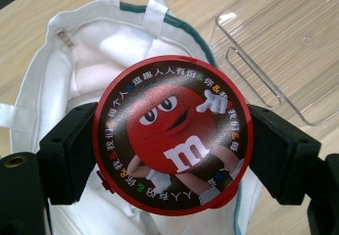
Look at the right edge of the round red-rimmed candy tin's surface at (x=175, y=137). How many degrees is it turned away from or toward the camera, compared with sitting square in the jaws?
toward by 1°
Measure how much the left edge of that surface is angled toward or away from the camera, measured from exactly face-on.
toward by 5°
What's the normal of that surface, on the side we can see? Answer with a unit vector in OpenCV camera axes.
[0.05, -0.08, -1.00]
